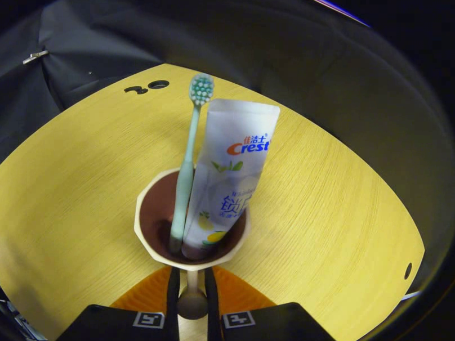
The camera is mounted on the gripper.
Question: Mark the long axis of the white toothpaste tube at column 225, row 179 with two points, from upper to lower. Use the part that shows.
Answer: column 250, row 98 and column 193, row 259

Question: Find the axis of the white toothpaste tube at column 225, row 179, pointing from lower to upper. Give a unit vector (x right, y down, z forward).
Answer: x=0.27, y=-0.86, z=-0.43

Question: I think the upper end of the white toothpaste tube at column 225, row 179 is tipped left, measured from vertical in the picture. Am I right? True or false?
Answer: False.

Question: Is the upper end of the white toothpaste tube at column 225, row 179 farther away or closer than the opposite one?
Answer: Closer.

